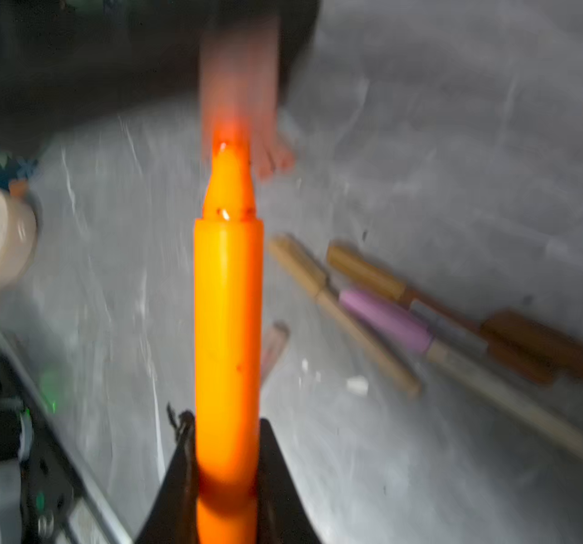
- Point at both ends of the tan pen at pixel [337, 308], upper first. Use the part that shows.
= [272, 236] and [416, 396]
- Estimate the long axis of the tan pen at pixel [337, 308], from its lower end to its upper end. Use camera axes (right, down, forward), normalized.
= x=-0.64, y=-0.71, z=0.28
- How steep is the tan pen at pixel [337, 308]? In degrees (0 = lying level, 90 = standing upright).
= 2°
